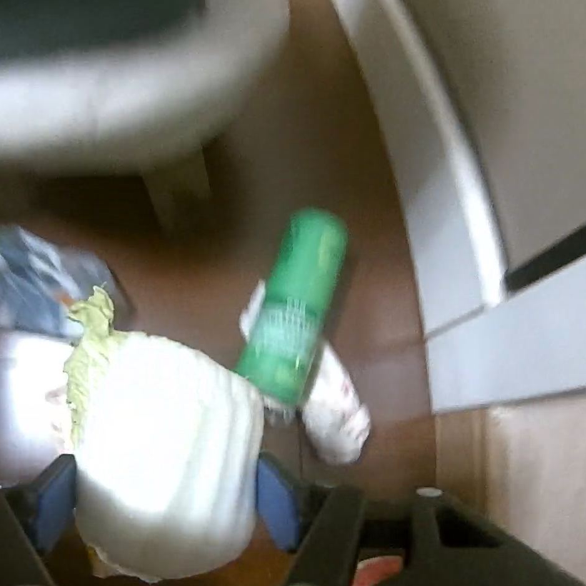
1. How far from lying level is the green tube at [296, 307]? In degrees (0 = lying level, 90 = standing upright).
1°
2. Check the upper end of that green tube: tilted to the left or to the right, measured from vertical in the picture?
right
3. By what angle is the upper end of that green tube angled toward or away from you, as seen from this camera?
16° away
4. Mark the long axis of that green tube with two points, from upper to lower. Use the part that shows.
[324, 210] and [264, 404]
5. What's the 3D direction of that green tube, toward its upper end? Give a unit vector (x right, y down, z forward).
[0.29, -0.91, 0.29]
